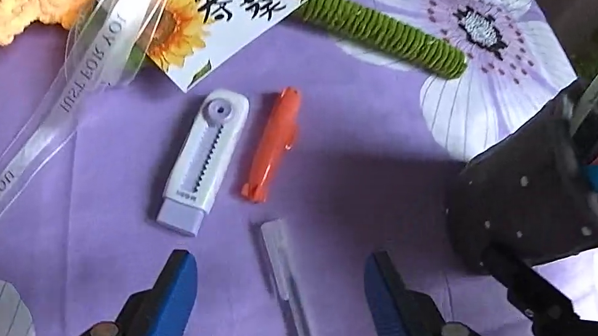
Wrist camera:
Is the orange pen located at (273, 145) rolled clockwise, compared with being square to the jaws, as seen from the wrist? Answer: Yes
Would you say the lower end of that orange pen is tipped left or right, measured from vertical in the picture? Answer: Left
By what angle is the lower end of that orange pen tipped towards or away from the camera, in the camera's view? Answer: 24° towards
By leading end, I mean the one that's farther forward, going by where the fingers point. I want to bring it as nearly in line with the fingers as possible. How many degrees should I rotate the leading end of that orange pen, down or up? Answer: Turn it 52° down
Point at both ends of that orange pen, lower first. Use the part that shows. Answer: (250, 200) and (296, 89)
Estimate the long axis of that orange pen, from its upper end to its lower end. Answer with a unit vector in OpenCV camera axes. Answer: x=-0.32, y=0.87, z=-0.37
